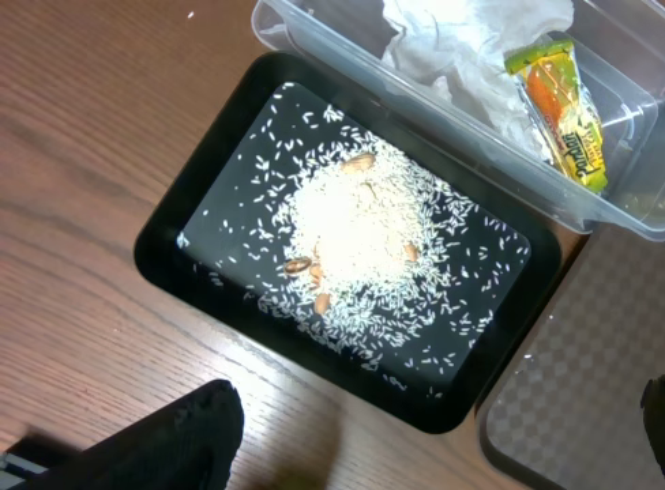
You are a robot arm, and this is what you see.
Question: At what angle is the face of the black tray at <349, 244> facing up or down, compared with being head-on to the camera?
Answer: Down by 4 degrees.

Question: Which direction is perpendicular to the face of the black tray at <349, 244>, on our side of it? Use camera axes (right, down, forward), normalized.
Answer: (-0.06, 0.07, -1.00)

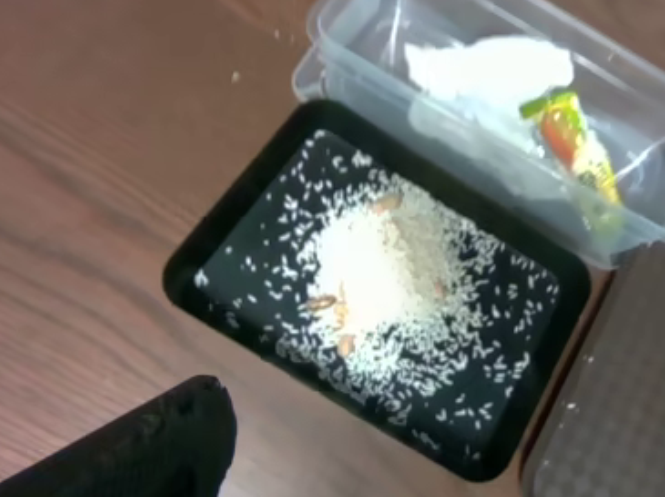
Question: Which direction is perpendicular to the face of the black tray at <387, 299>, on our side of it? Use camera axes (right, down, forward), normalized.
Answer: (0.02, -0.25, -0.97)

